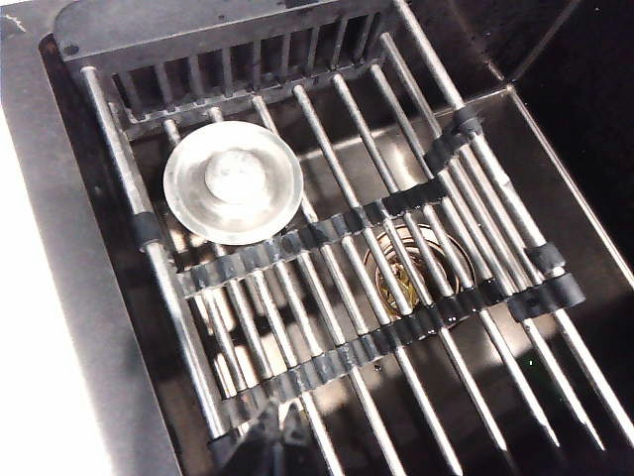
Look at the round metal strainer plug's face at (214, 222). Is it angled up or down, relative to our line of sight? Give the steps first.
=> Normal (right, down, forward): [0.14, -0.31, -0.94]
Result: up
